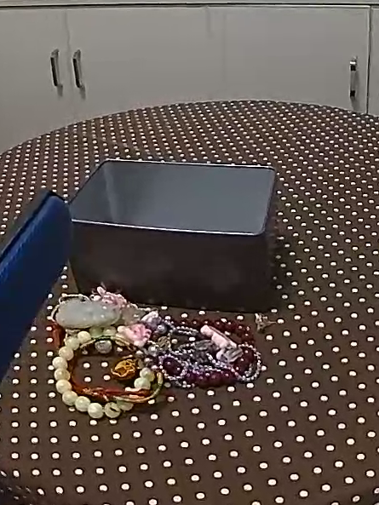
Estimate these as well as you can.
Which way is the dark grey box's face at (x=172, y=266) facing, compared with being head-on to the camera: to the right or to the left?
left
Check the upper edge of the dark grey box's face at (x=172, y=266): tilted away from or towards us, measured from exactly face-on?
towards
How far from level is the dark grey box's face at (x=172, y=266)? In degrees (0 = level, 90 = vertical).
89°
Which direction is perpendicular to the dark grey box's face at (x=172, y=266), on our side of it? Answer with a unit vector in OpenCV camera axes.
x=-0.26, y=0.59, z=-0.77
